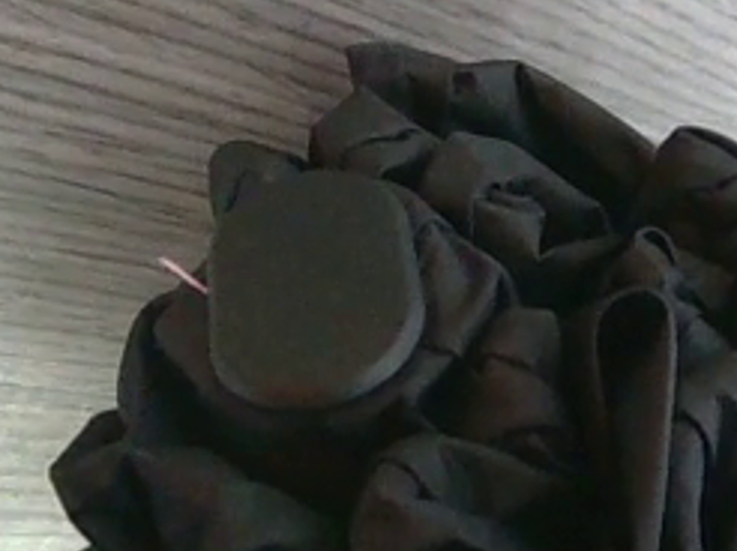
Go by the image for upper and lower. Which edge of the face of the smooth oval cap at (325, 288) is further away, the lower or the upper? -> Upper
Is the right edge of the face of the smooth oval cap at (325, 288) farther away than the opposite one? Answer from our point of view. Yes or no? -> No
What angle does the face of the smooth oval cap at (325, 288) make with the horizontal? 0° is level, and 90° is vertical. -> 81°
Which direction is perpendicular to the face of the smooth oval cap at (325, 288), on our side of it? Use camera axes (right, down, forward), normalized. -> x=-0.09, y=-0.58, z=-0.81
